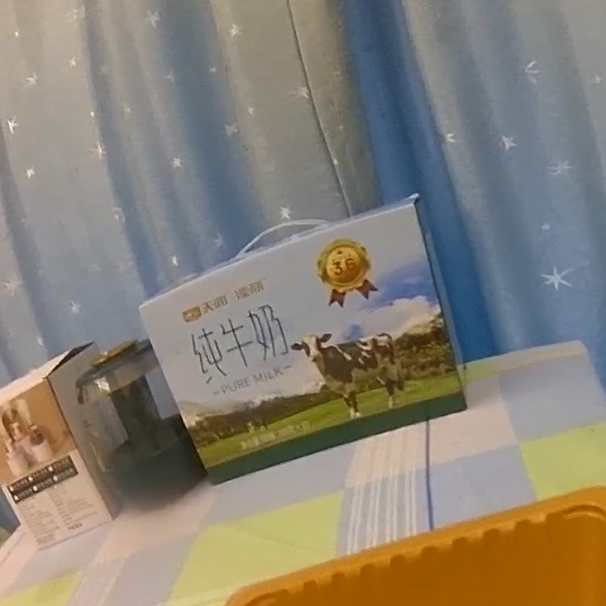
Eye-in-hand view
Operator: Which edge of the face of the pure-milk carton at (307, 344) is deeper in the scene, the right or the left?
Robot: Left.
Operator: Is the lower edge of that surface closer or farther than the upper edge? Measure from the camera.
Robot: Farther.
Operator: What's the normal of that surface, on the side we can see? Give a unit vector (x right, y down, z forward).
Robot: [-0.20, 0.19, -0.96]
